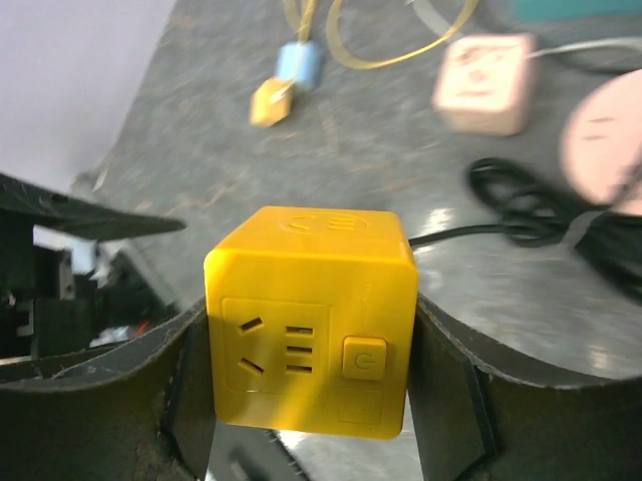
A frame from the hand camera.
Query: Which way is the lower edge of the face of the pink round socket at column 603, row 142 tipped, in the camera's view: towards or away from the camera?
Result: Towards
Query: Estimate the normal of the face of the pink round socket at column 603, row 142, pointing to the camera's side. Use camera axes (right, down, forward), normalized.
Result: x=-0.55, y=-0.07, z=-0.83
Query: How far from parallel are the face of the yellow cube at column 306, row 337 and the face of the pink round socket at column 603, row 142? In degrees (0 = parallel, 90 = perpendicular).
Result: 34°
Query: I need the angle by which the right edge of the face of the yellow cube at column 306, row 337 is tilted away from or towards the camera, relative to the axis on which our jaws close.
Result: 6° towards
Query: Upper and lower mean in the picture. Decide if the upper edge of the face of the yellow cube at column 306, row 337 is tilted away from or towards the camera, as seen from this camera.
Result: Towards
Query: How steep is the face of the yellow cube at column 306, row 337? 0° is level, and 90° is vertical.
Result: 33°
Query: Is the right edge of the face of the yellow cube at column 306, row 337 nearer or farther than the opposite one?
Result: Nearer
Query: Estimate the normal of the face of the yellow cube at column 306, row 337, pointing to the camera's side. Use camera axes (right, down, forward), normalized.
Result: x=-0.10, y=0.28, z=-0.96
